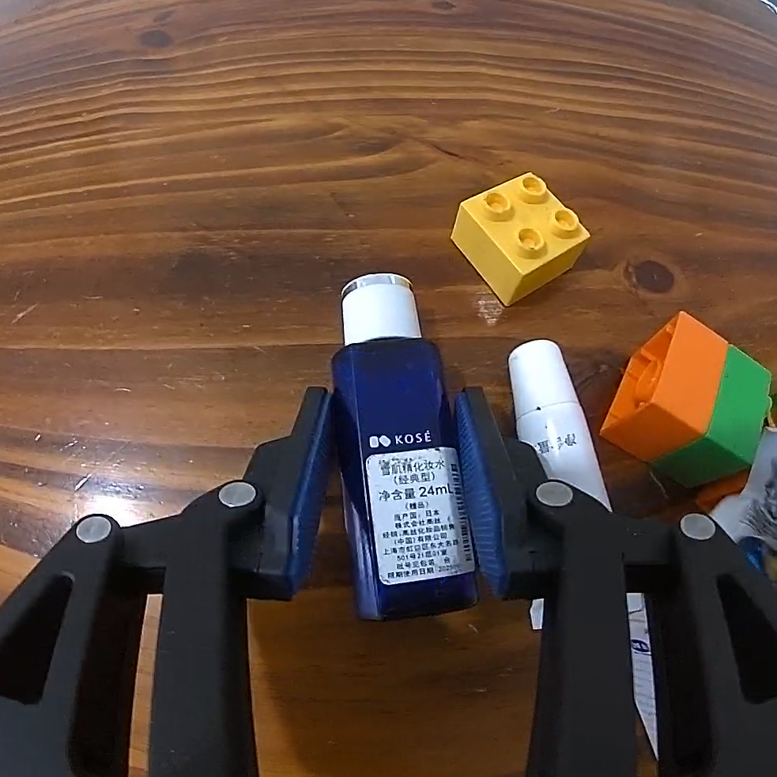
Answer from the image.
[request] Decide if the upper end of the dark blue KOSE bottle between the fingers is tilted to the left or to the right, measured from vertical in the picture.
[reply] to the left
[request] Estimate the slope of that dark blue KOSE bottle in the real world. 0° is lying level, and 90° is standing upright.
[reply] 4°
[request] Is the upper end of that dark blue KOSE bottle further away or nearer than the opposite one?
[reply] further away
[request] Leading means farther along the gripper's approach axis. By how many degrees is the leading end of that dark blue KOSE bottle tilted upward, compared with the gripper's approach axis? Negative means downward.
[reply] 39
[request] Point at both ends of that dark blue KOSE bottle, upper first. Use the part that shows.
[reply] (372,274) and (420,615)
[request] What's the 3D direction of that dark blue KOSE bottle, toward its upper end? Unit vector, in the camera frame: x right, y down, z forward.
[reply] x=-0.13, y=-0.92, z=0.38
